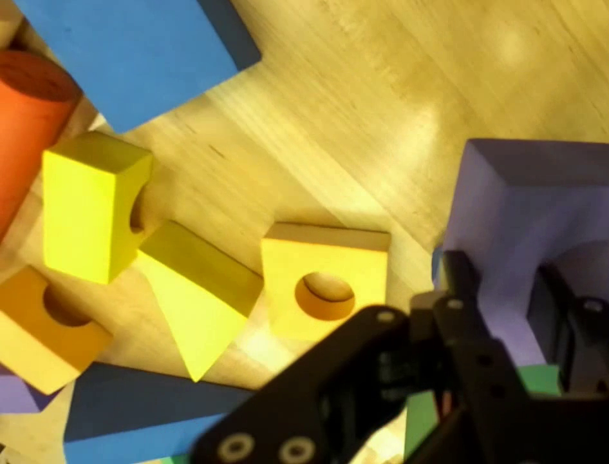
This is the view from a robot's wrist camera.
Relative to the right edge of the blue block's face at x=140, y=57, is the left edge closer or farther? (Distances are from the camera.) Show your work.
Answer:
Normal (right, down, forward): (-0.22, 0.47, -0.85)
Result: farther
